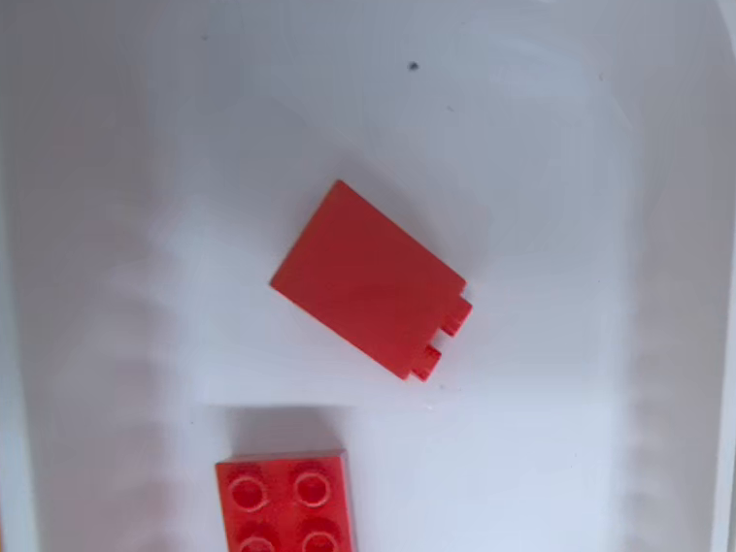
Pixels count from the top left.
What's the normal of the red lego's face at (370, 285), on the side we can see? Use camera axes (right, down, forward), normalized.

x=-0.07, y=-0.12, z=-0.99

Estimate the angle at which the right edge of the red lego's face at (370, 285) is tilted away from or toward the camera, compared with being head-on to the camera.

4 deg toward.

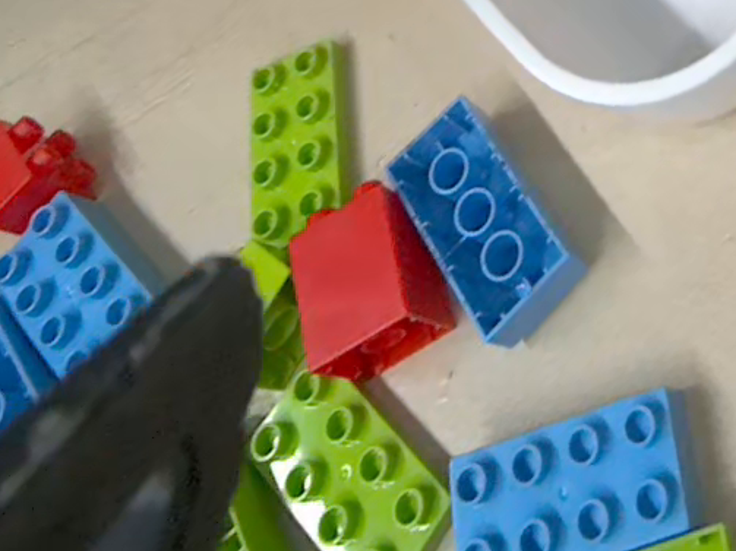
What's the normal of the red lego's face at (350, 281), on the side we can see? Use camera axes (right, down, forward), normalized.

x=-0.52, y=-0.18, z=-0.84

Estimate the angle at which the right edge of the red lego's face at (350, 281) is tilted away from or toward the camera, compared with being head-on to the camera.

33 deg toward.

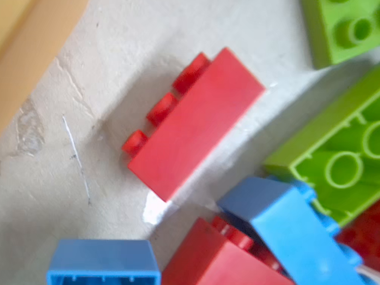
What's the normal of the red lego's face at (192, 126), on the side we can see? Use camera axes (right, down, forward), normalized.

x=0.28, y=0.00, z=-0.96

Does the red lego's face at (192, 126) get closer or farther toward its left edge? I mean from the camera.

Closer.

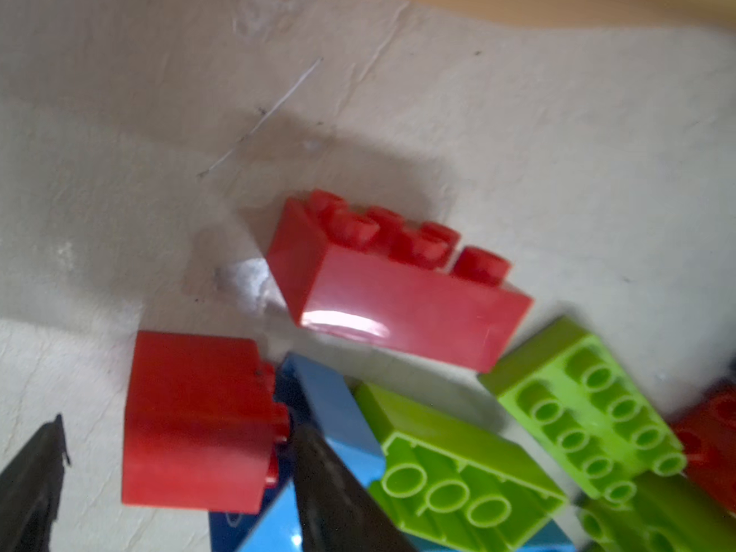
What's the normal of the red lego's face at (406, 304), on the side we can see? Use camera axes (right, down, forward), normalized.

x=0.40, y=0.44, z=-0.81

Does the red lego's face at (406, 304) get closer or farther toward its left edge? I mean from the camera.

Closer.

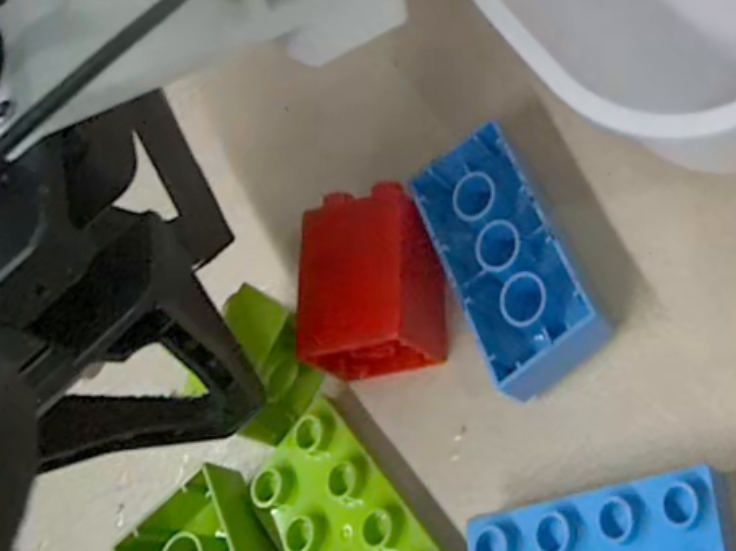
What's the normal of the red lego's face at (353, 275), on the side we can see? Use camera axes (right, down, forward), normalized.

x=-0.46, y=-0.28, z=-0.84

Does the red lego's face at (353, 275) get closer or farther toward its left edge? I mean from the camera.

Farther.

